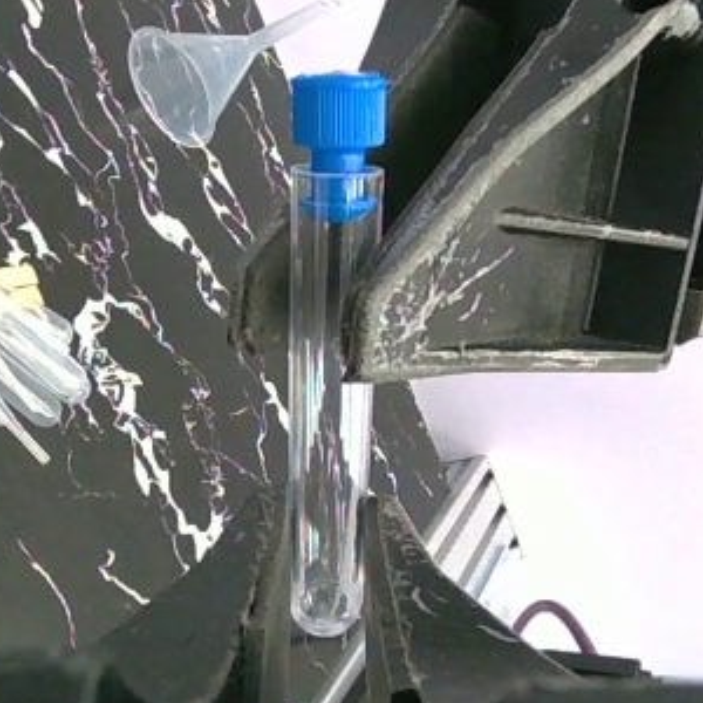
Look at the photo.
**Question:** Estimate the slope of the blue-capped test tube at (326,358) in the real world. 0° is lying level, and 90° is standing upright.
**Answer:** 25 deg

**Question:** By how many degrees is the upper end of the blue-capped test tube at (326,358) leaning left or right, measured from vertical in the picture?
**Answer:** 1 deg right

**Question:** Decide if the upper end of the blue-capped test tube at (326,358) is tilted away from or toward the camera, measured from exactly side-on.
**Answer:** toward

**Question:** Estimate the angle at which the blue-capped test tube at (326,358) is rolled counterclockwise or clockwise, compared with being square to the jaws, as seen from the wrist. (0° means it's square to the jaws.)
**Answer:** 1 deg clockwise

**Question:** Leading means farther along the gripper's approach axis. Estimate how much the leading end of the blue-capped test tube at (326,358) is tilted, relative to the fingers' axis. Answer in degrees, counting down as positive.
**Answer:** -64

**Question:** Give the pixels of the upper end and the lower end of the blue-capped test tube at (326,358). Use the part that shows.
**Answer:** (331,72) and (322,636)

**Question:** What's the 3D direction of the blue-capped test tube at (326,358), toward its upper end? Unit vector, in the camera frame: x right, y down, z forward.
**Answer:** [0.03, -0.94, -0.34]

